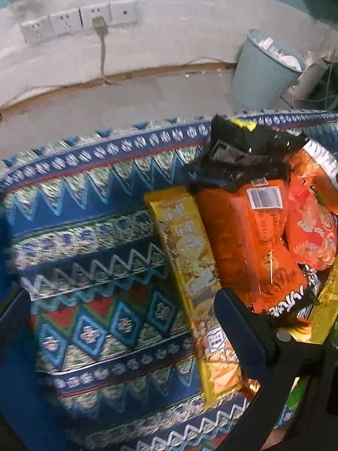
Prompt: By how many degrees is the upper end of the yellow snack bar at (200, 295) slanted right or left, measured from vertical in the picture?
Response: 14 deg left

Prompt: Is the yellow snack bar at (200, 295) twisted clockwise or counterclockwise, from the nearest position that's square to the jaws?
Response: Counterclockwise

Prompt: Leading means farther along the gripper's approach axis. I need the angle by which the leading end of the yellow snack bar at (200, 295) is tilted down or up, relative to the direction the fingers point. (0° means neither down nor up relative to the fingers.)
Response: 61 deg up

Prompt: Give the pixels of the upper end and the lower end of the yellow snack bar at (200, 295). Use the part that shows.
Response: (167, 186) and (222, 404)

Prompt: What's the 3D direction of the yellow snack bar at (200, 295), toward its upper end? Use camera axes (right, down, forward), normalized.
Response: [-0.30, -0.94, 0.16]

